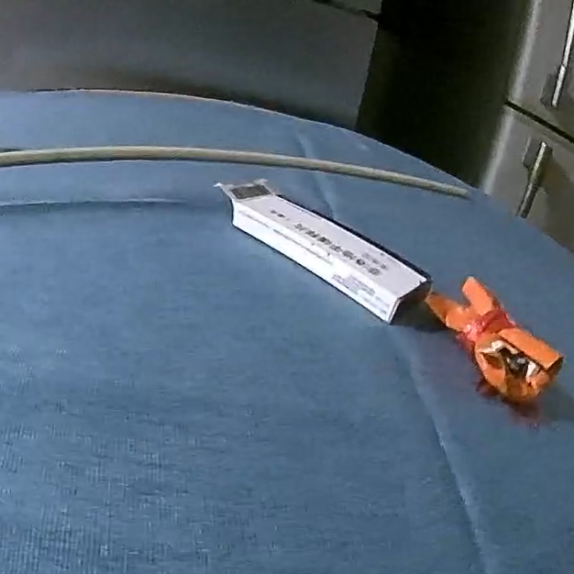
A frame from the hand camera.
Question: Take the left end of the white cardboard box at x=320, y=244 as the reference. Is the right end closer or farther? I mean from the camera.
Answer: Closer

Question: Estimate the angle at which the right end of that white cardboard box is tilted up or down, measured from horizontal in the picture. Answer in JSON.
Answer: {"direction": "down", "degrees": 31}

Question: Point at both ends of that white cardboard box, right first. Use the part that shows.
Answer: x=418, y=308 and x=217, y=189

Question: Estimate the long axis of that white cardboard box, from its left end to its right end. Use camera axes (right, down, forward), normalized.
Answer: [0.77, 0.48, -0.41]

